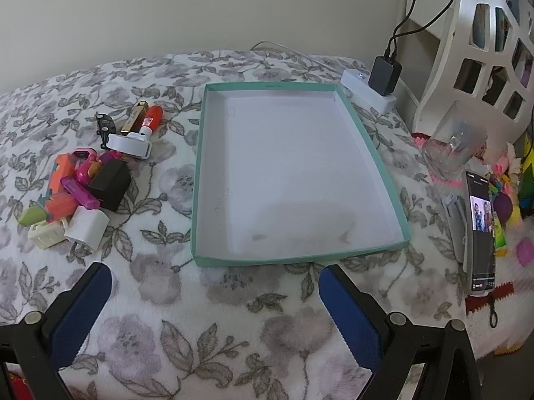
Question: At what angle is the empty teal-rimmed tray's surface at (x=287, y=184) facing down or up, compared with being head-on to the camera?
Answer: Up by 37 degrees.

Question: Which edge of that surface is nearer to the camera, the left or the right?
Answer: Left.

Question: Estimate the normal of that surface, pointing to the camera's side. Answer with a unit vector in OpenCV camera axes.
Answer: x=0.08, y=-0.55, z=-0.83

